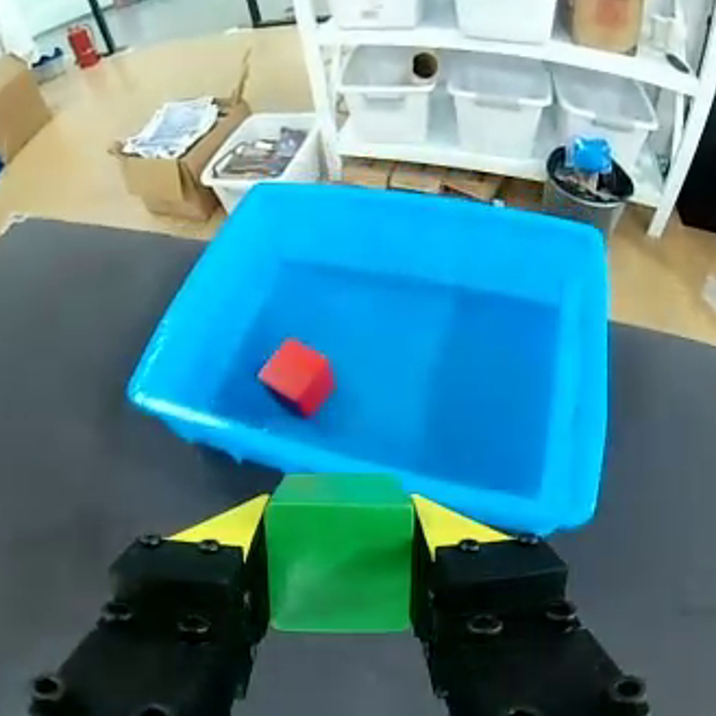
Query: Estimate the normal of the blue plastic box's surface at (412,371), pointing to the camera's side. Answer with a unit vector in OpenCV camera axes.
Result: x=-0.14, y=-0.49, z=-0.86
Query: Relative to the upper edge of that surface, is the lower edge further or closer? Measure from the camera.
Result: Closer.
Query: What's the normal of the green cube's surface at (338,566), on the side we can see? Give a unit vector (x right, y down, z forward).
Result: x=0.05, y=-0.11, z=-0.99
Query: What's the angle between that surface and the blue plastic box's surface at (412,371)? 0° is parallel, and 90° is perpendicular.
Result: 26°.
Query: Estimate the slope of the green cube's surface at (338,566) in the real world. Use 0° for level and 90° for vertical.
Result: 26°.
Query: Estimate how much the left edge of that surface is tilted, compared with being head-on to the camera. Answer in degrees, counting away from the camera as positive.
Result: 0
